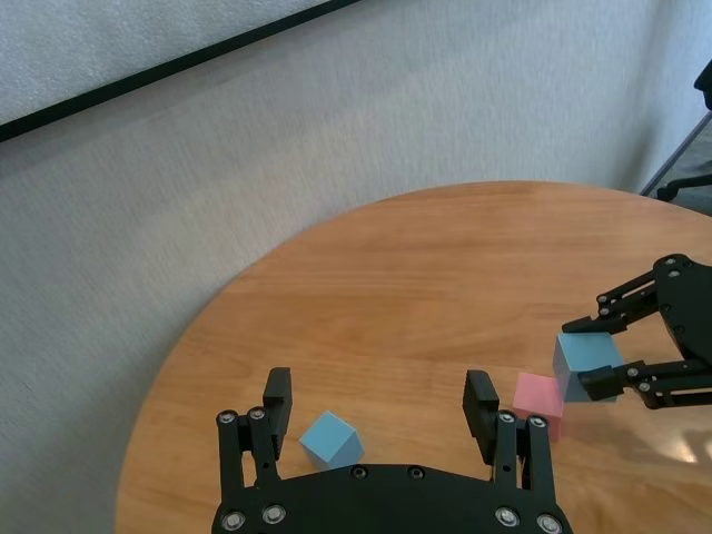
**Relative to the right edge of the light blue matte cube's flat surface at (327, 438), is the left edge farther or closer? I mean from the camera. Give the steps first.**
Normal (right, down, forward): x=-0.22, y=-0.77, z=-0.60
Result: Farther.

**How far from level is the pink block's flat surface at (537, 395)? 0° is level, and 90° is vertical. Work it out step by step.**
Normal (right, down, forward): x=-0.21, y=-0.79, z=-0.58
Up: x=-0.23, y=-0.78, z=-0.58
Result: 1 degree.

